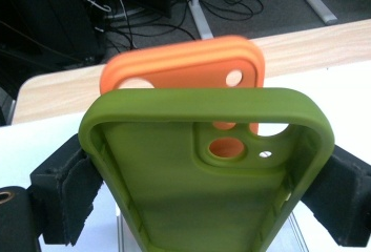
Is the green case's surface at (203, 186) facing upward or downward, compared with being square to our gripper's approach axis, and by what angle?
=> Down by 19 deg.
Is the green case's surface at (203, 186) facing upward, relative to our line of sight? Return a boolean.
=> False
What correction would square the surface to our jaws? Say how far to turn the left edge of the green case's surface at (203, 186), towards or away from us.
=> Turn it towards us by 4 deg.
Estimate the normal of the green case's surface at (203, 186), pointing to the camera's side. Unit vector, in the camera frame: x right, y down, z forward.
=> [-0.03, 0.59, -0.81]
